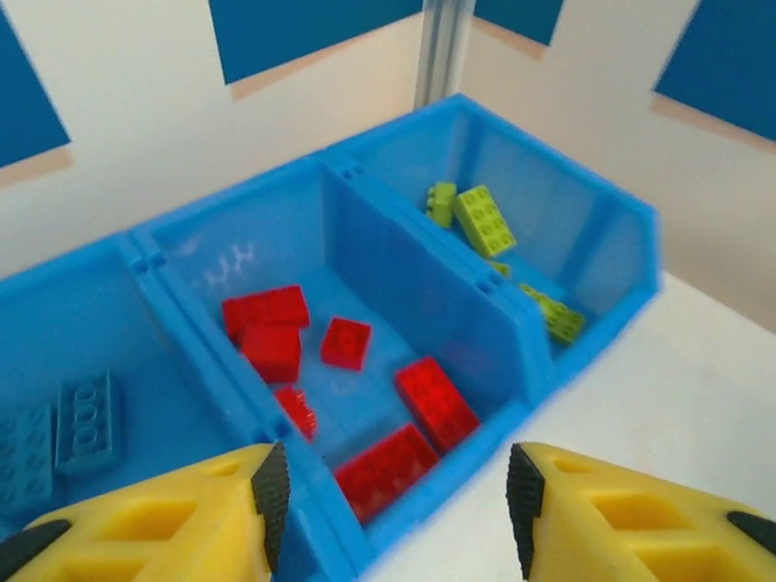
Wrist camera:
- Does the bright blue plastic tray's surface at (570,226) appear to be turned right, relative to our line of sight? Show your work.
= Normal (right, down, forward): x=-0.75, y=0.44, z=-0.50
Result: no
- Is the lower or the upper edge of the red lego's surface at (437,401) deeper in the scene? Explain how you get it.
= Normal (right, down, forward): x=0.06, y=-0.60, z=-0.80
Result: upper
